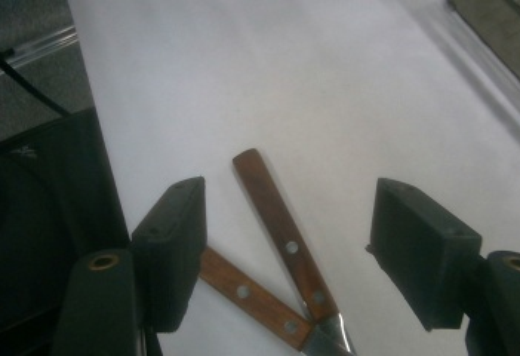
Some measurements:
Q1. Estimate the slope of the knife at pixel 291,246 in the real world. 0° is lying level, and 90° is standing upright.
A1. 0 deg

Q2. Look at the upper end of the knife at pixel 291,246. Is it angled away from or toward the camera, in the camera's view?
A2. Away from the camera

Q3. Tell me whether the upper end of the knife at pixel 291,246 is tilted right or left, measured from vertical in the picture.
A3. Left

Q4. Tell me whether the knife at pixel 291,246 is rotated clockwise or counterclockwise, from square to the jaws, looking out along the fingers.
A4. Counterclockwise

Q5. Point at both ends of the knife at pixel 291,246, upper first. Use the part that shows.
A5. 243,152 and 346,355

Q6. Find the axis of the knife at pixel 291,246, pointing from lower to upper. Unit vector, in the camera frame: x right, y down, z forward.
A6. [-0.42, -0.83, 0.37]

